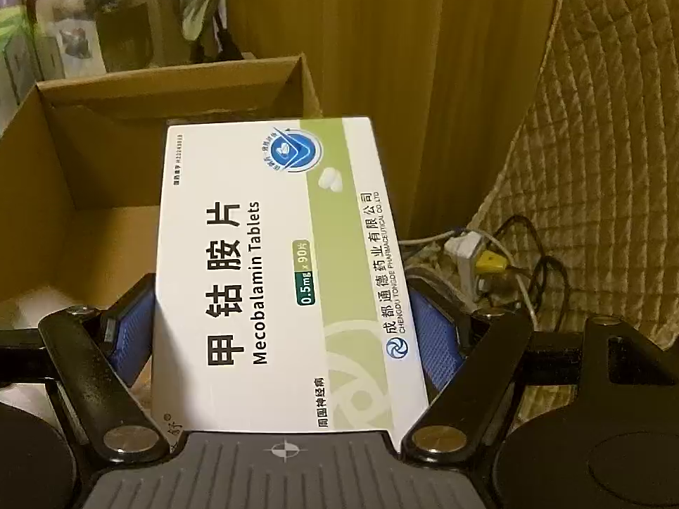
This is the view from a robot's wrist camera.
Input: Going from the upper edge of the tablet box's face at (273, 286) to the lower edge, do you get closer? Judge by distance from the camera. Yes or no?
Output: yes
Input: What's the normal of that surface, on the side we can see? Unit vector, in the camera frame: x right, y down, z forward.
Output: (0.08, -0.48, -0.87)
